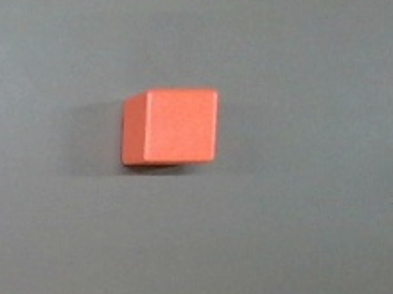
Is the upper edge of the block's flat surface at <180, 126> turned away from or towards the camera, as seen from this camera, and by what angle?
4° away
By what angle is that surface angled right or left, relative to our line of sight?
22° right
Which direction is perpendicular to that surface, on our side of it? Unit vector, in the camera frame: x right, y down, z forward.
x=0.39, y=-0.04, z=-0.92
